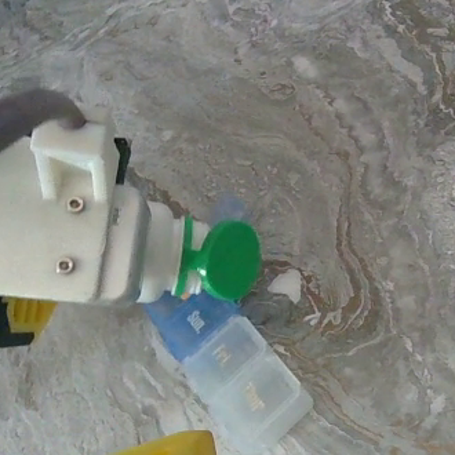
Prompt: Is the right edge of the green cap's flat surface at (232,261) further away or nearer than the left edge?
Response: further away

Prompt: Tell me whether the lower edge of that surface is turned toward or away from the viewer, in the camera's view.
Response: away

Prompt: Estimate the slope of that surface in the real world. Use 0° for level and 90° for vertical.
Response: 79°

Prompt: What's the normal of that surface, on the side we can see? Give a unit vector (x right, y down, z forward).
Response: [0.65, 0.08, -0.76]

